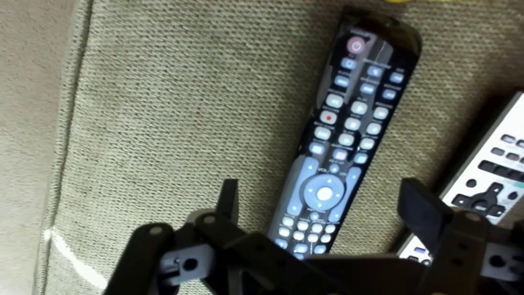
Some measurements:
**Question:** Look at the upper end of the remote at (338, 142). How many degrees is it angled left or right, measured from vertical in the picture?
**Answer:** 22° right.

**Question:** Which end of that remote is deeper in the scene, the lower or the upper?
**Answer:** The lower end.

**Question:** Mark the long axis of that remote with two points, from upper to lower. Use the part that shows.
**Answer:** (389, 17) and (292, 255)

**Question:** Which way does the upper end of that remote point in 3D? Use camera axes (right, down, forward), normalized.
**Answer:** [0.27, -0.89, -0.37]

